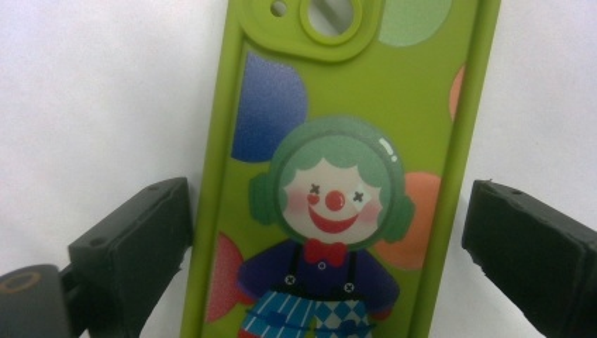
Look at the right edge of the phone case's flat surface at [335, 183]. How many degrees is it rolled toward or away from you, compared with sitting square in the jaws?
4° away
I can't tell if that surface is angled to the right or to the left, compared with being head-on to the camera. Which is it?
right
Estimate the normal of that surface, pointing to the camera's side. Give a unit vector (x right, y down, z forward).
[0.08, 0.10, -0.99]
